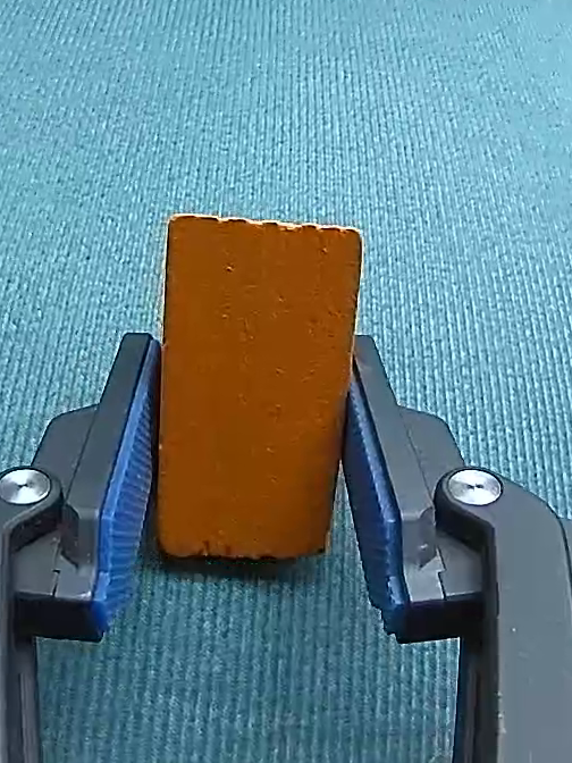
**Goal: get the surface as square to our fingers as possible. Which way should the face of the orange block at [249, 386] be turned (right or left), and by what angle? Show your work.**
Normal (right, down, forward): x=0.09, y=0.33, z=-0.94
Fingers: x=-0.07, y=-0.54, z=0.84
Result: Turn it 1 degree left

